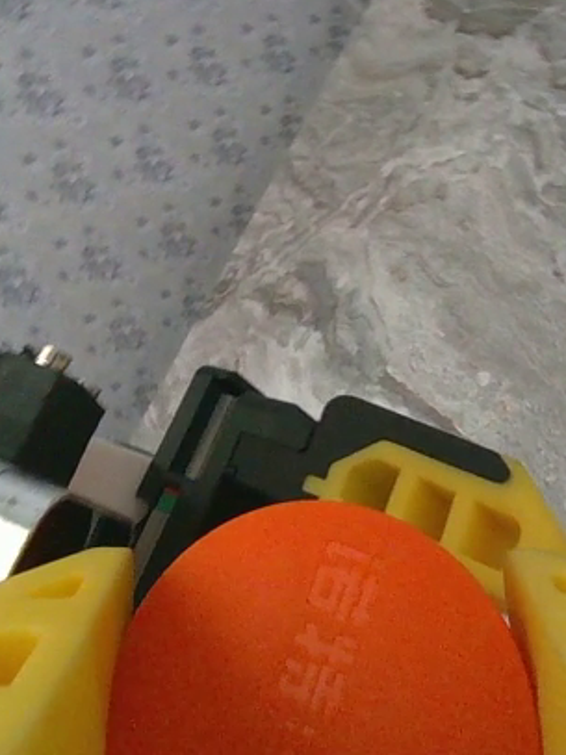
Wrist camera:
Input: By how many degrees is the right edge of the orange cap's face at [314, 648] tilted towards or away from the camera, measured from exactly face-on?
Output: towards the camera by 5°
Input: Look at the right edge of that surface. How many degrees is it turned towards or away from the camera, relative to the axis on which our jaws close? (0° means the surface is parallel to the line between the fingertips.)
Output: towards the camera by 5°
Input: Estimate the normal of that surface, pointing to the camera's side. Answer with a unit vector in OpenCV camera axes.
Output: x=-0.13, y=-0.40, z=-0.91
